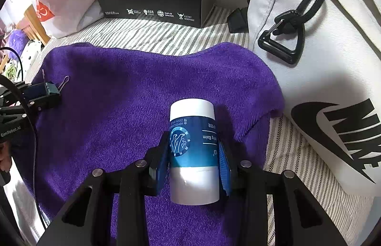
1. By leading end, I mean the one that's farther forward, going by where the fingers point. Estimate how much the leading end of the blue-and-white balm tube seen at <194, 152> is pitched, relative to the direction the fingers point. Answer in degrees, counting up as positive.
49
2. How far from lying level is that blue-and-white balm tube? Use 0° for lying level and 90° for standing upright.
1°
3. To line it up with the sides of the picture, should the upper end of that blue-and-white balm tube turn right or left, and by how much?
turn it right by 3°
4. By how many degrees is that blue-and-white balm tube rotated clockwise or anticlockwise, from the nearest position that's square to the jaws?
anticlockwise by 3°
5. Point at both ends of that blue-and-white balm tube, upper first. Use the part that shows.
<192, 98> and <197, 205>
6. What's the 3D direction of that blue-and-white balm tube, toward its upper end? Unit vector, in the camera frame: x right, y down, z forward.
[-0.04, -0.96, 0.29]
